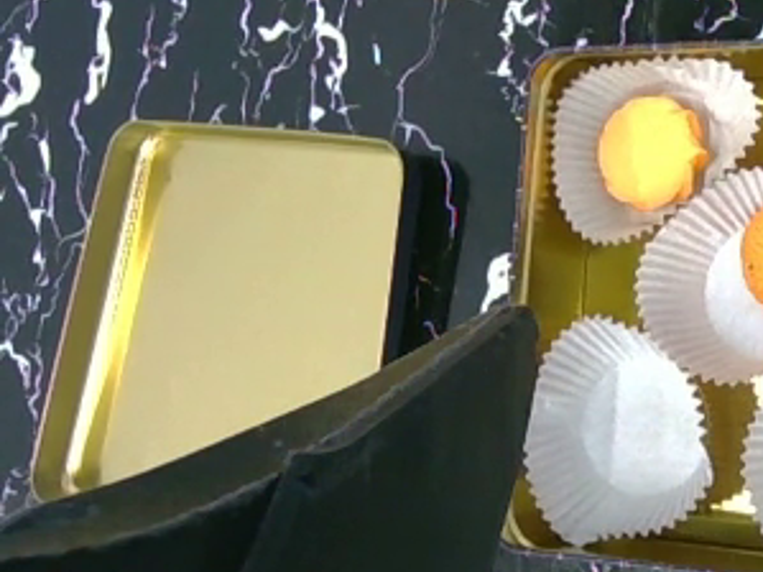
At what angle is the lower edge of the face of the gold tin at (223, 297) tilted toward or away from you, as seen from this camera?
7 degrees toward me
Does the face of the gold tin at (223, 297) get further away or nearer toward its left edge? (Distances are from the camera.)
Further away
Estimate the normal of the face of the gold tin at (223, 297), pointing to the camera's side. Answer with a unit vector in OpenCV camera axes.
[-0.66, -0.08, -0.75]
